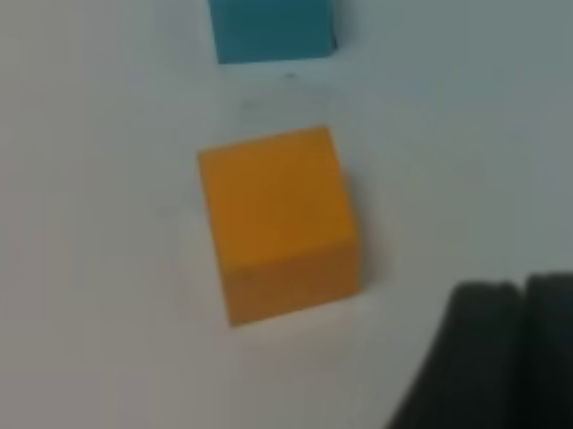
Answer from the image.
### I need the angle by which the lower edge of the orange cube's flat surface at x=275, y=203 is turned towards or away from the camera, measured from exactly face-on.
28 degrees towards.

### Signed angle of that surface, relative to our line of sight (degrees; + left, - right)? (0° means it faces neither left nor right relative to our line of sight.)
1

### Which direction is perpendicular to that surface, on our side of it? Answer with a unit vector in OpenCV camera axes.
x=-0.01, y=-0.46, z=-0.89

